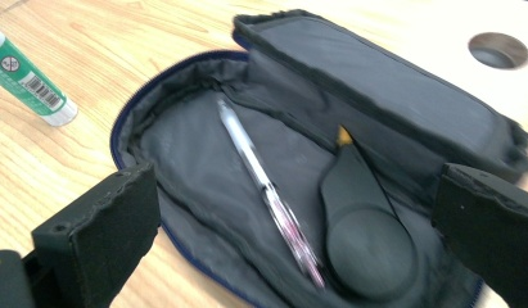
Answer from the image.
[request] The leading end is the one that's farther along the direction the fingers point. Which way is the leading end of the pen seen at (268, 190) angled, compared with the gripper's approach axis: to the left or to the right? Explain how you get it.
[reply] Ends: upper (219, 100); lower (321, 287)
Axis, lower to upper (right, down, forward): (-0.44, -0.76, 0.48)
Fingers: (0.02, -0.31, 0.95)
Result: To the left
